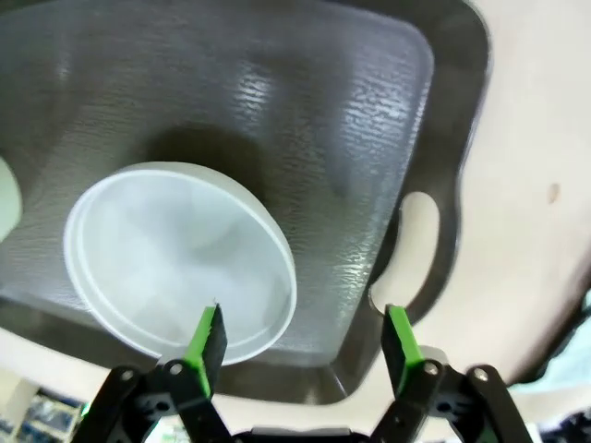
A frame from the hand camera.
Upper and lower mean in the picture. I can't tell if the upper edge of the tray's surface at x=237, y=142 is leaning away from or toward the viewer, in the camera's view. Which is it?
toward the viewer
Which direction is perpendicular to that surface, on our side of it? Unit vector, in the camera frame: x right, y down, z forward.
[-0.01, 0.49, -0.87]
